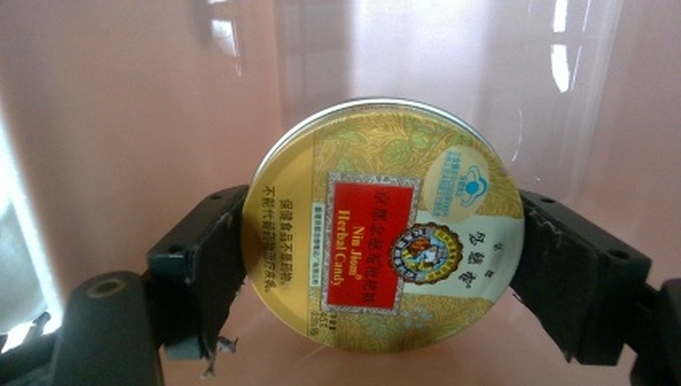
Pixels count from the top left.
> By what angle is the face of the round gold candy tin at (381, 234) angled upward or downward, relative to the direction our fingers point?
Down by 4 deg
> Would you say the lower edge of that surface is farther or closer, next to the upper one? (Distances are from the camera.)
Farther
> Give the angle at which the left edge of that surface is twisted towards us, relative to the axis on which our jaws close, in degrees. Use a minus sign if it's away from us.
-2
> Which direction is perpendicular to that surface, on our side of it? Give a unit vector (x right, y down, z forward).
[-0.04, 0.36, -0.93]
